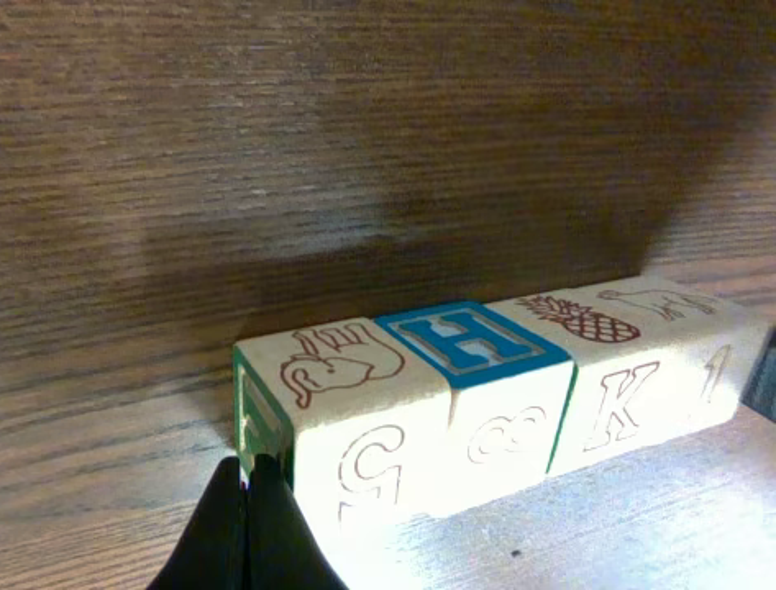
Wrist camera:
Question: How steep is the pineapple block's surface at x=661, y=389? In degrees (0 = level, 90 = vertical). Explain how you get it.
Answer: Normal (right, down, forward): x=0.55, y=0.33, z=-0.77
Up: x=0.55, y=0.36, z=-0.75
Result: 2°

